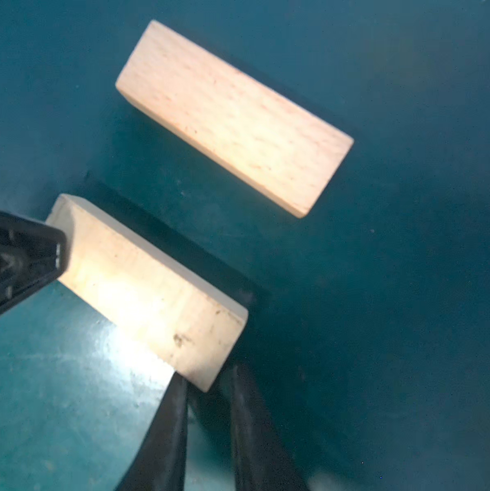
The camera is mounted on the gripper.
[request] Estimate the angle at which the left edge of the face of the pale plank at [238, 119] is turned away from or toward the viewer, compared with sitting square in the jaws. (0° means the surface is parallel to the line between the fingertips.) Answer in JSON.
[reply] {"direction": "away", "degrees": 10}
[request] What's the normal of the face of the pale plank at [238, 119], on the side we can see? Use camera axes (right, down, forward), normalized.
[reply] (-0.03, 0.01, -1.00)
